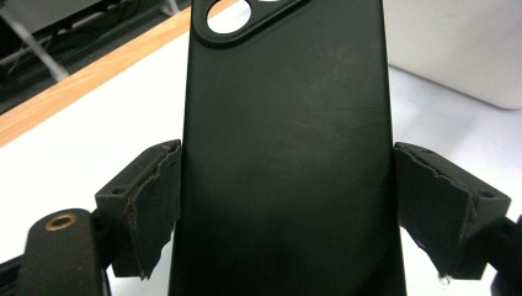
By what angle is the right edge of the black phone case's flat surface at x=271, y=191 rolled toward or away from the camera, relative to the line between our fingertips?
toward the camera by 4 degrees
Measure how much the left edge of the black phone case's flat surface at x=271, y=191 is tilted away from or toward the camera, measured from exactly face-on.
away from the camera by 2 degrees
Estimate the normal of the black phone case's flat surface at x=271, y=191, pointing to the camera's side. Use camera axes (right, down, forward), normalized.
(-0.08, -0.05, -1.00)
